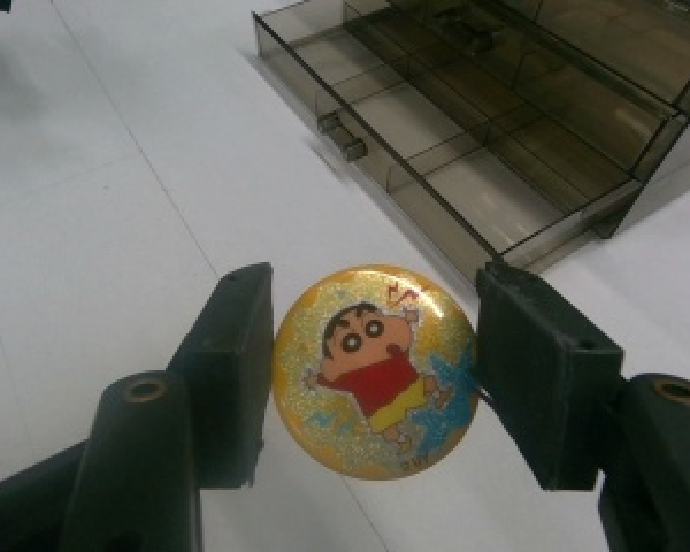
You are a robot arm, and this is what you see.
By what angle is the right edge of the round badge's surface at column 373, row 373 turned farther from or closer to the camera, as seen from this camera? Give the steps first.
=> Normal (right, down, forward): [0.00, -0.18, -0.98]
Result: Farther by 3°.
